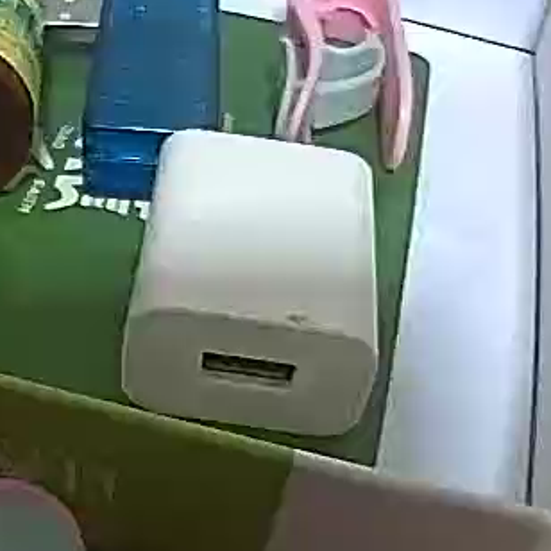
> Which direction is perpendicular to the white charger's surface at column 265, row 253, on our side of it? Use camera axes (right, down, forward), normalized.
(0.15, -0.70, -0.70)
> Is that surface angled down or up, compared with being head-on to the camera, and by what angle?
46 deg up
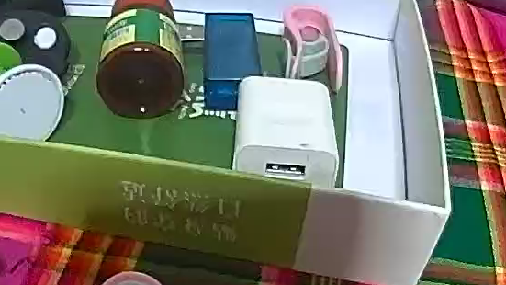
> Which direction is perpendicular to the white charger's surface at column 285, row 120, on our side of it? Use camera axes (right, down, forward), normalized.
(0.06, -0.76, -0.65)
